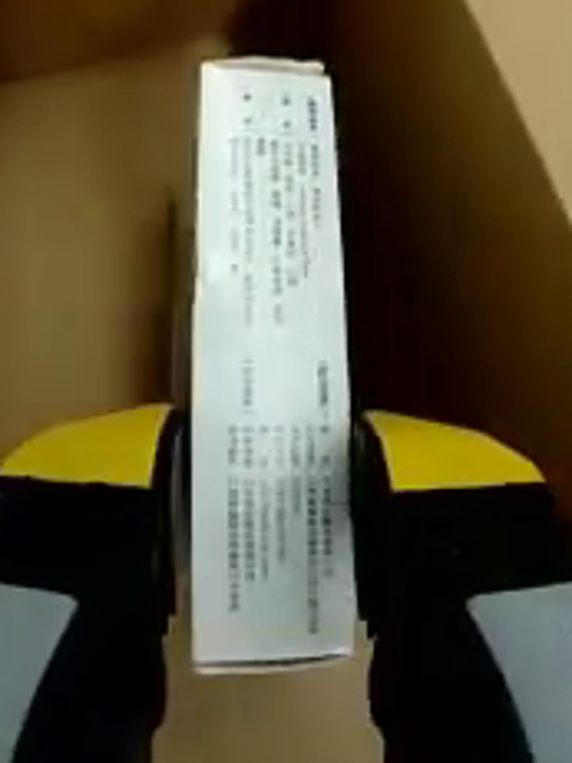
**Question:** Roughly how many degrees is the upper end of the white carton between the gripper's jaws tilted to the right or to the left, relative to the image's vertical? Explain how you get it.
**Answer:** Ends: upper column 268, row 60; lower column 269, row 669
Result: 0°

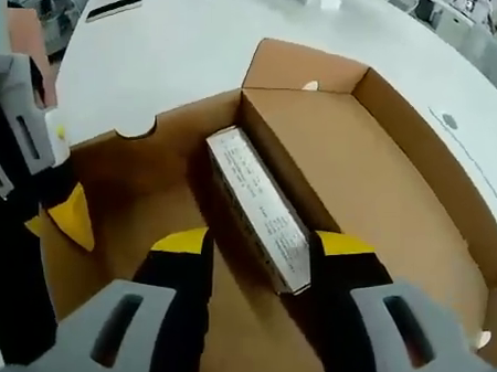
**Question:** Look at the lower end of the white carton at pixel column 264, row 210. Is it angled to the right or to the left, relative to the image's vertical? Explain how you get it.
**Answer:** Ends: lower column 307, row 288; upper column 223, row 130
Result: right

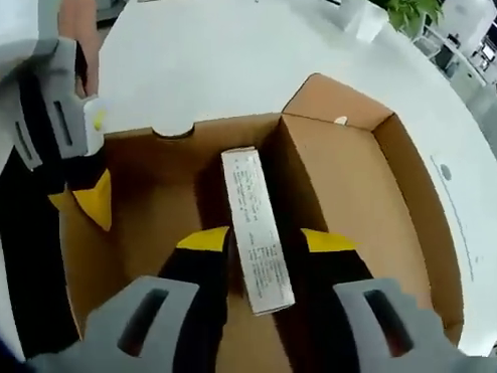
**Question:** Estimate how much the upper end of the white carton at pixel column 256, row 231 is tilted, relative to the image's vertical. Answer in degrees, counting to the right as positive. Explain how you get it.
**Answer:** Ends: upper column 238, row 148; lower column 276, row 311
Result: -13

